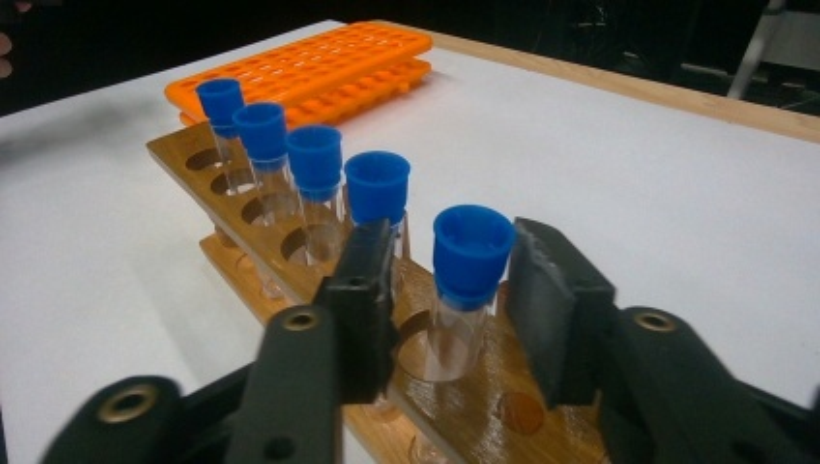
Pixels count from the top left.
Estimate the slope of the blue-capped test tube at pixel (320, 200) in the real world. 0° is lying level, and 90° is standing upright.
82°
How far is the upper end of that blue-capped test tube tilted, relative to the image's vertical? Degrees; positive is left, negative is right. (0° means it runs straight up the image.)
5
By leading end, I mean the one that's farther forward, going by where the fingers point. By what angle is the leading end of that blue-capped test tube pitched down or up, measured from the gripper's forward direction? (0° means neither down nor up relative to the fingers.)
down by 69°
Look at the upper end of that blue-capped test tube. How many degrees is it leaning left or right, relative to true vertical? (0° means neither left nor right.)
right by 8°
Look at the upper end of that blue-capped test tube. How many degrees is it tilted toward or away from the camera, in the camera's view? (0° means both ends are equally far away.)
toward the camera by 36°
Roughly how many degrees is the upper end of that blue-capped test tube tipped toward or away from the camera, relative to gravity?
toward the camera by 1°
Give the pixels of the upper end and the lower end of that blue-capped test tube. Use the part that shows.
(314, 124) and (327, 274)
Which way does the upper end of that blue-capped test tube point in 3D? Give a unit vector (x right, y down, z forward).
x=0.06, y=-0.77, z=-0.63
